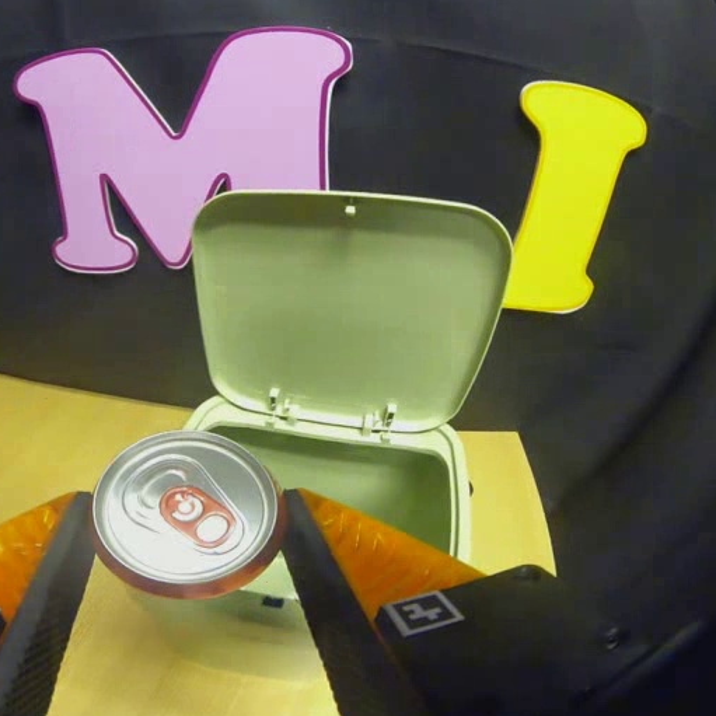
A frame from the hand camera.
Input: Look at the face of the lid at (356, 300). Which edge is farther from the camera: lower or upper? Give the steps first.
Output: Normal (right, down, forward): x=-0.09, y=0.65, z=-0.76
Result: lower
